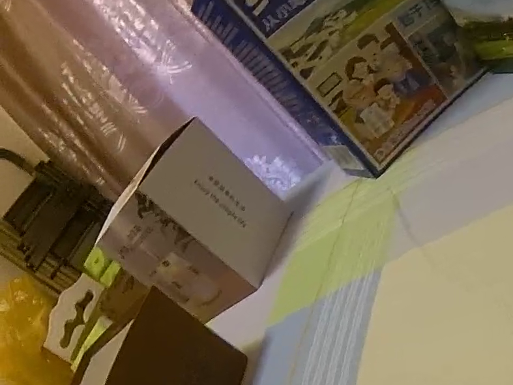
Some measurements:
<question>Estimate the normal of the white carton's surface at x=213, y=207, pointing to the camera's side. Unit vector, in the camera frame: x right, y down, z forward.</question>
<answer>[0.60, -0.43, -0.68]</answer>
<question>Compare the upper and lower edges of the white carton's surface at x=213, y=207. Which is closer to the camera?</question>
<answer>Lower</answer>
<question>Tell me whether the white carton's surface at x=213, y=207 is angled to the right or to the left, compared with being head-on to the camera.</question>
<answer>Right</answer>
